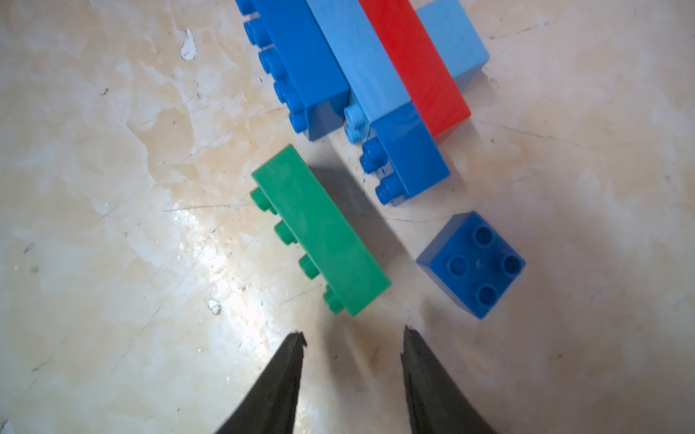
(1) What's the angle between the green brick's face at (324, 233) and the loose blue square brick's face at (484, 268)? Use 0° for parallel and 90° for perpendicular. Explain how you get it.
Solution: Normal (right, down, forward): [0.07, -0.09, -0.99]
Other normal: [-0.04, -0.08, -1.00]
Result: 6°
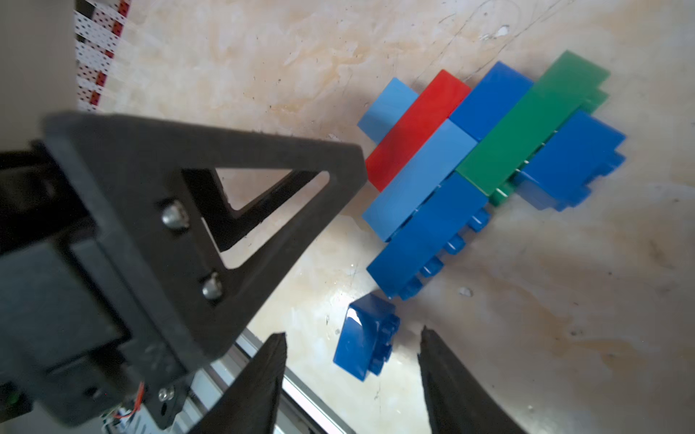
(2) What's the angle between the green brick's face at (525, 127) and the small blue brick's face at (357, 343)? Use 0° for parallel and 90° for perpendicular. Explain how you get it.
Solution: Normal (right, down, forward): [-0.41, -0.12, -0.90]
Other normal: [-0.40, -0.10, -0.91]
Result: 2°
